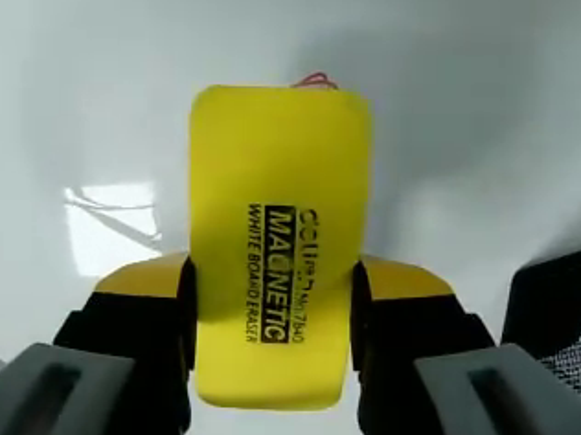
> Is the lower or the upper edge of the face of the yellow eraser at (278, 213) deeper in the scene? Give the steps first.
Normal (right, down, forward): x=0.02, y=0.24, z=-0.97
Result: Lower
